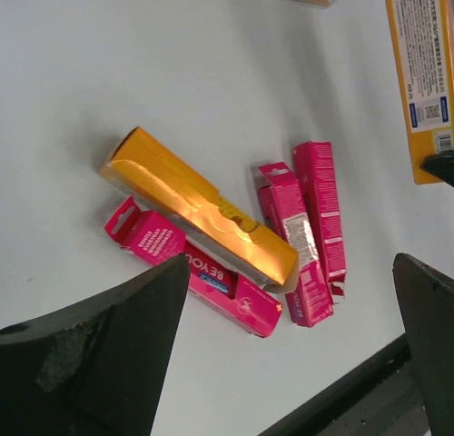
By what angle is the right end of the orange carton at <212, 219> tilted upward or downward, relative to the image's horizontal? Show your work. Ends: right <299, 283>; left <116, 147>
Result: 37° down
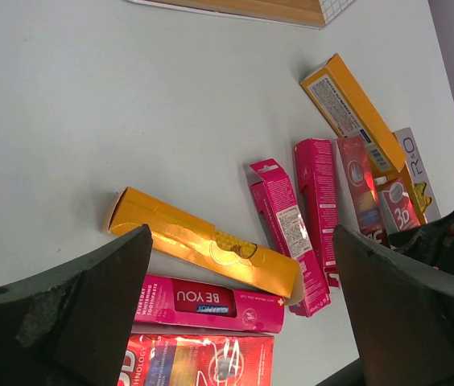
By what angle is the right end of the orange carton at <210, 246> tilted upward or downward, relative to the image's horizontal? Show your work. Ends: right <305, 291>; left <114, 201>
Result: 25° down
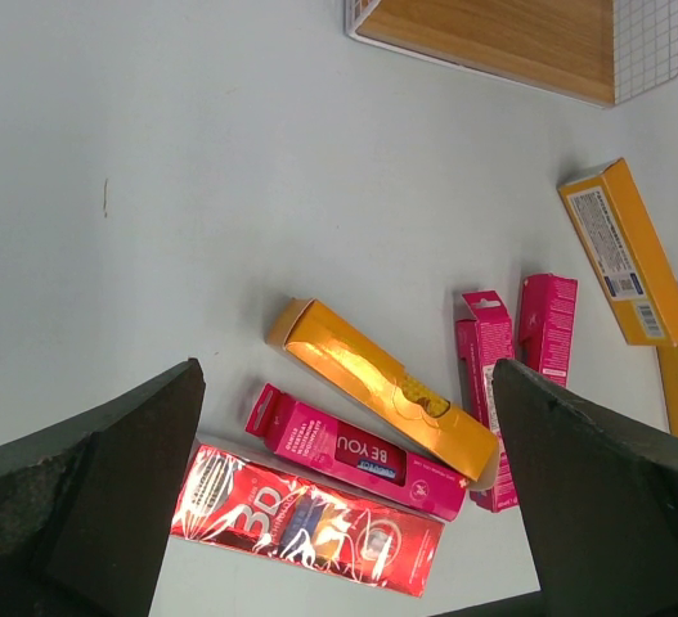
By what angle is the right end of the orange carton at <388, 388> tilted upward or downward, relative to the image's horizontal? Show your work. Ends: right <500, 472>; left <284, 309>
Result: 37° down
